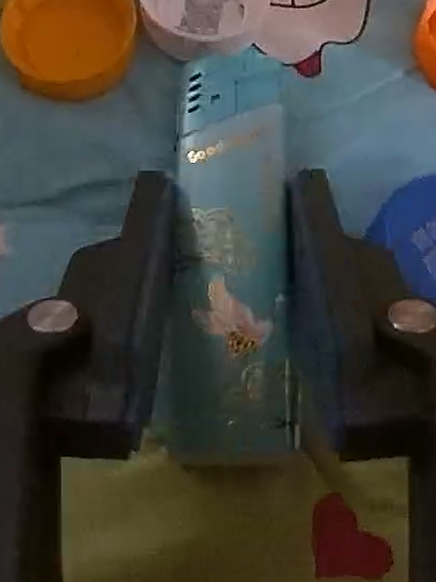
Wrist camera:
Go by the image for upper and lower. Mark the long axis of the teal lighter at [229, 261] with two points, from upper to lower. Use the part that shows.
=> [231, 52] and [227, 467]
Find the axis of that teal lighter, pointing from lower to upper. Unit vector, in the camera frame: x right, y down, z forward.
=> [0.02, -0.98, 0.21]
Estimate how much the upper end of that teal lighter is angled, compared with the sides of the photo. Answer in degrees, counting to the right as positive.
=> 1
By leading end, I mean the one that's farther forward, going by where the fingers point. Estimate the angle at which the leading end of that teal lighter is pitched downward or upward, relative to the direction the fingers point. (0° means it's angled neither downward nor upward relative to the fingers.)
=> Up by 39 deg.
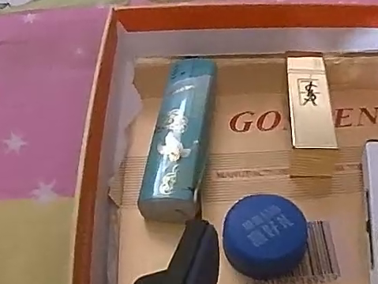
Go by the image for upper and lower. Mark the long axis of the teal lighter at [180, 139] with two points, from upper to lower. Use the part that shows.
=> [195, 56] and [167, 223]
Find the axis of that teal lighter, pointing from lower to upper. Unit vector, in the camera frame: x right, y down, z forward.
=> [0.12, -0.76, 0.64]
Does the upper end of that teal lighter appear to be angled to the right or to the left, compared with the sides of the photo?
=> Right.
